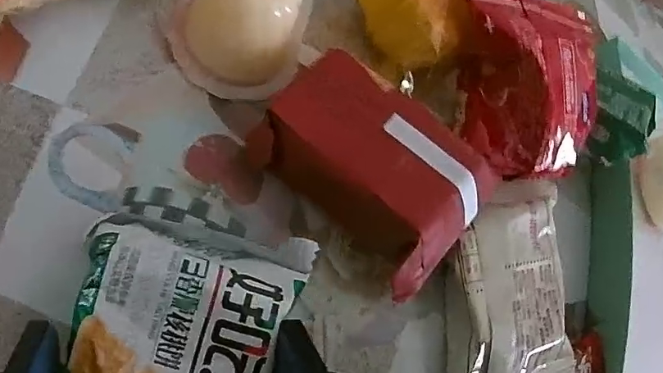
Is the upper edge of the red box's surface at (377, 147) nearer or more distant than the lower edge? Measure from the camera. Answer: more distant
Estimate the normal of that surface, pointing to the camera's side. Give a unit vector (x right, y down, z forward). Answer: x=0.24, y=-0.46, z=-0.85
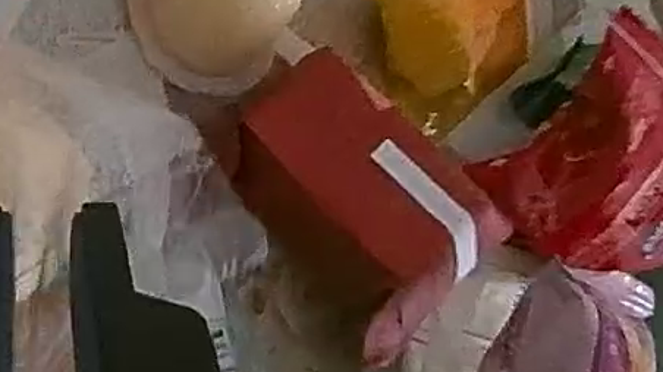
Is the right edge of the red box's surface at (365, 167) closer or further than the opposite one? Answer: further
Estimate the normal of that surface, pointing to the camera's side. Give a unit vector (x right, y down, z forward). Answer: x=0.40, y=-0.41, z=-0.82
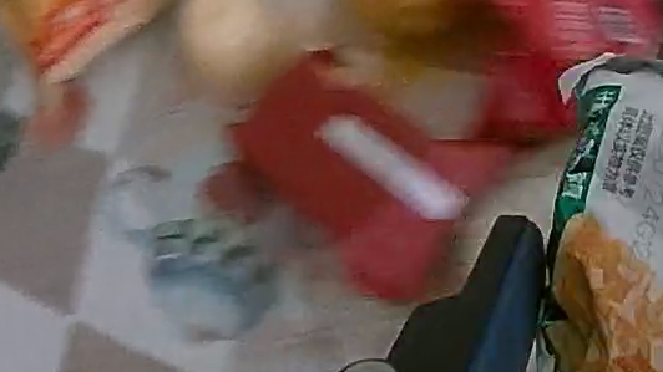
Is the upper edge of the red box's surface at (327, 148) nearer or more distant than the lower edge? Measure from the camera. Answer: more distant
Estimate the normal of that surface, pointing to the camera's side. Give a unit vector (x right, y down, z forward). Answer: x=-0.46, y=-0.41, z=-0.79
